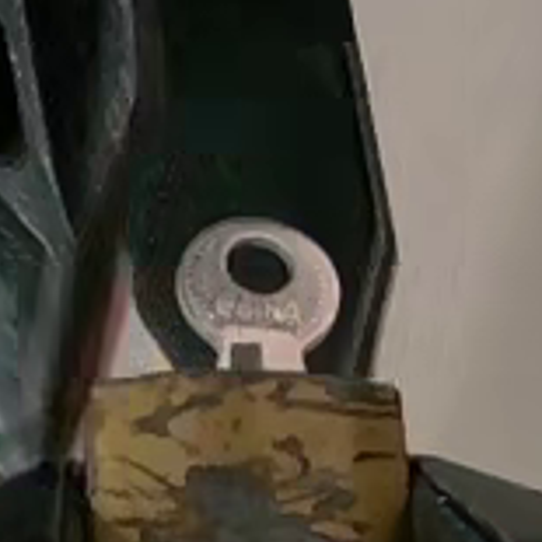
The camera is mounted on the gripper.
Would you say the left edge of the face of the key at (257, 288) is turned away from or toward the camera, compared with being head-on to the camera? toward the camera
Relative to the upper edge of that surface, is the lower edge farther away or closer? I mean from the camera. closer
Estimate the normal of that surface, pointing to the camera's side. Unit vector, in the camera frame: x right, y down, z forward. (0.14, -0.48, -0.87)
